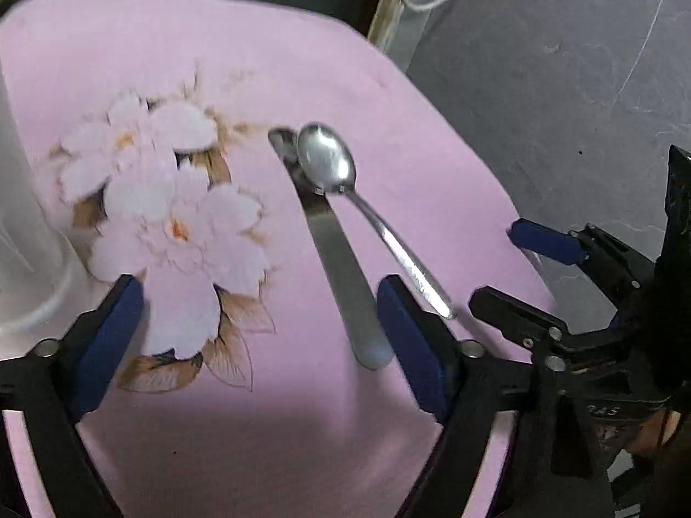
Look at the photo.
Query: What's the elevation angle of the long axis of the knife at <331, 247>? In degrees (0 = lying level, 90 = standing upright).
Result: 1°
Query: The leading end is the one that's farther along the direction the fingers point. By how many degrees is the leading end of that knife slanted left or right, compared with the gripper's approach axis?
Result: left by 19°
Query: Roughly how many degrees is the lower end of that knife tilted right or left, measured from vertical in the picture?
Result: right by 24°
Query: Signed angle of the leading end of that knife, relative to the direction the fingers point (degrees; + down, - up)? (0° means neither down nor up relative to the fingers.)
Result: -36
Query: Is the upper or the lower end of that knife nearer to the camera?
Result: the lower end
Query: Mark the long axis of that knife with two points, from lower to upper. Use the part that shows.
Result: <382, 367> and <275, 127>
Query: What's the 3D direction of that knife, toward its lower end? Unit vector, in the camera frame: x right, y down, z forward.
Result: (0.39, 0.85, -0.35)
